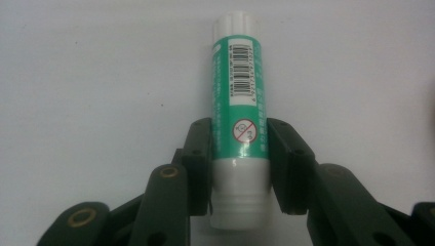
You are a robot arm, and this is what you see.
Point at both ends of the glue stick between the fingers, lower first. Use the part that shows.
(x=239, y=229) and (x=238, y=11)

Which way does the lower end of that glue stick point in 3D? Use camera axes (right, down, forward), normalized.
(-0.03, 0.93, -0.36)

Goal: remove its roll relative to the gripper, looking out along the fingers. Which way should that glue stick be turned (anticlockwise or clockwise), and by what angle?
turn it anticlockwise by 2°

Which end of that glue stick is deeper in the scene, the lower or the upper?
the upper end

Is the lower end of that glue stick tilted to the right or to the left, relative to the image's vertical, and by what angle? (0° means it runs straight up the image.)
0°

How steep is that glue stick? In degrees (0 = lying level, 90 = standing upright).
5°

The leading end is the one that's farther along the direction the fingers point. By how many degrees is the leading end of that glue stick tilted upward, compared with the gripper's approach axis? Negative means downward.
51

